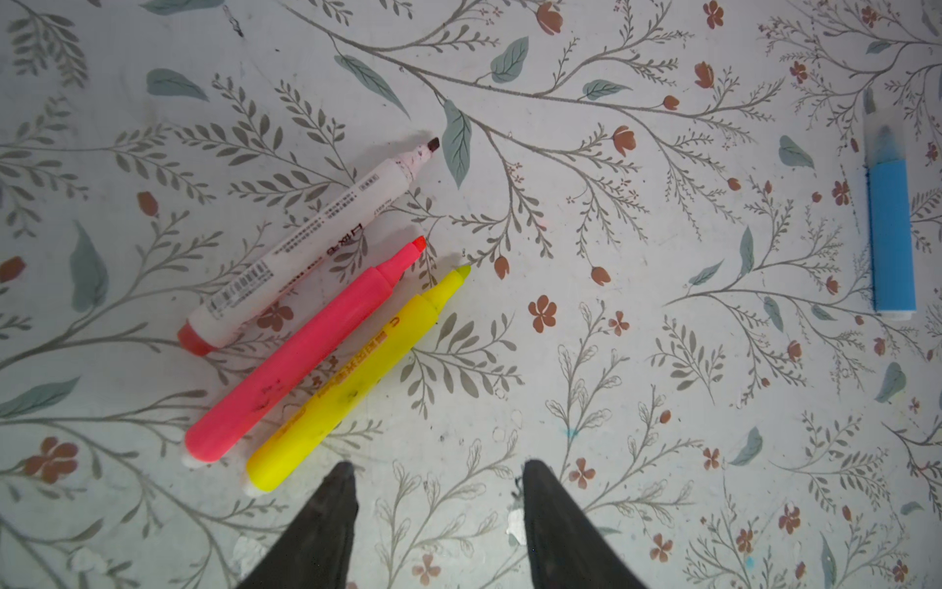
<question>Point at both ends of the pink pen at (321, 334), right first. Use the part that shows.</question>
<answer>(425, 240) and (181, 461)</answer>
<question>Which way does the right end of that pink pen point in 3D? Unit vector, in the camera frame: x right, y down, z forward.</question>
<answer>x=0.70, y=-0.66, z=0.28</answer>
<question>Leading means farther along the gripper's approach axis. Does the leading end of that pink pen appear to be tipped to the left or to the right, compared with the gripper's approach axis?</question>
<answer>to the right</answer>
